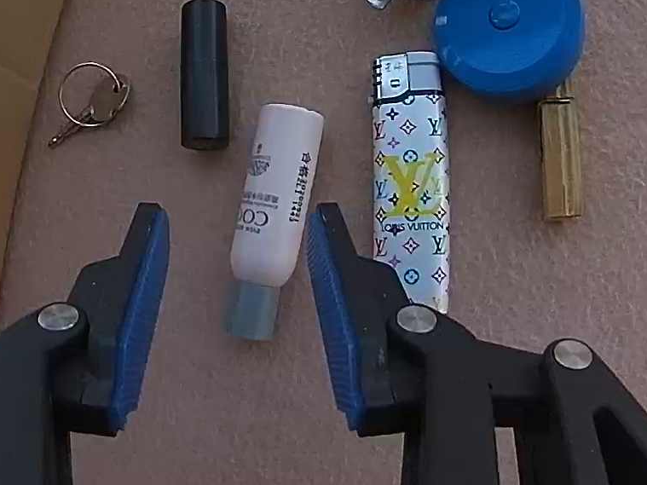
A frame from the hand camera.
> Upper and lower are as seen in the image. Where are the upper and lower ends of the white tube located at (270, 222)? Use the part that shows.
(295, 105) and (244, 338)
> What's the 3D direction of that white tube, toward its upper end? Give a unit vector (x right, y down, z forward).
x=0.20, y=-0.98, z=-0.09
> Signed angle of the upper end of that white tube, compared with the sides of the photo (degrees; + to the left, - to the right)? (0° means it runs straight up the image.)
-12
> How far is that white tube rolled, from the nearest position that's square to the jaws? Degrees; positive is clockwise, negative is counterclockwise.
13
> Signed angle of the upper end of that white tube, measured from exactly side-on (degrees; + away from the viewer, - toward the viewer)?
-4
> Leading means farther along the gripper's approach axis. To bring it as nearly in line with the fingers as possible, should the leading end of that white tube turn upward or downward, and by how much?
Turn it down by 65 deg.
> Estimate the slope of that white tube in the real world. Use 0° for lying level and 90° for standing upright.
6 deg.
